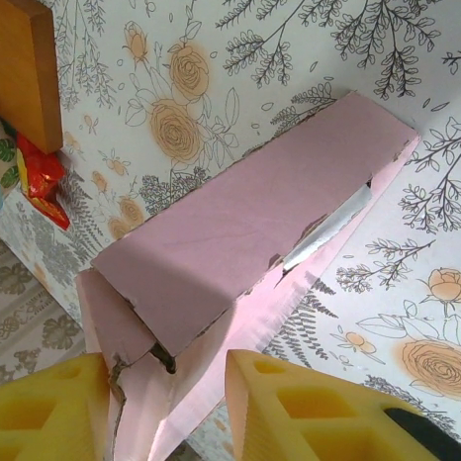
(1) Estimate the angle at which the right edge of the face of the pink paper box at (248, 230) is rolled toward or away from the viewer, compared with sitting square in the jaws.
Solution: Away by 7 degrees
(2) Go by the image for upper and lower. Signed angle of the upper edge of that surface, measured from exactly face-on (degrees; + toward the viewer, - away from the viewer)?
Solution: -39
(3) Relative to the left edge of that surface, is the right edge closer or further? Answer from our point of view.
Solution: Further
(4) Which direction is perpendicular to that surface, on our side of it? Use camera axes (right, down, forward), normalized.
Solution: [0.24, -0.60, -0.76]
